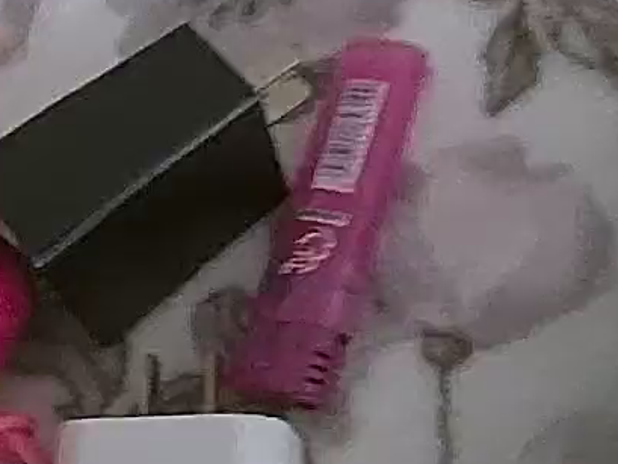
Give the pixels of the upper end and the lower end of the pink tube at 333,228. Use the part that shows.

392,38 and 275,419

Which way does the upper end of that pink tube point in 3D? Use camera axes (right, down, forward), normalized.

x=0.28, y=-0.89, z=0.36

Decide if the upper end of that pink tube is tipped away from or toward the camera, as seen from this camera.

Away from the camera

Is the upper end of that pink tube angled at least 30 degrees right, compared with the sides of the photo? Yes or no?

No

